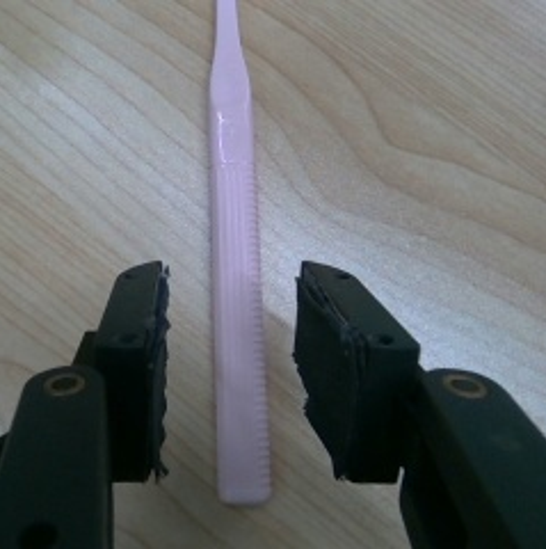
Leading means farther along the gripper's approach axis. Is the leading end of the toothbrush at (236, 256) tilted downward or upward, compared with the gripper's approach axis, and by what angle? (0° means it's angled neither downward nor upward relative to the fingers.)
up by 62°
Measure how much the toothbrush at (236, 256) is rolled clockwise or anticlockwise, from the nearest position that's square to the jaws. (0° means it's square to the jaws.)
anticlockwise by 2°
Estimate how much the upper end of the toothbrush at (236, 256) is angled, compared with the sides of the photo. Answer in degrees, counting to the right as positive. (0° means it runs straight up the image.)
-2
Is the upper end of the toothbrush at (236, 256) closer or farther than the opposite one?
farther
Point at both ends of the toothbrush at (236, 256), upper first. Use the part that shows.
(225, 0) and (245, 504)
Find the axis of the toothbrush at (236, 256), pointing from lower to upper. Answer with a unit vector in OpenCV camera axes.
[-0.05, -0.98, 0.17]
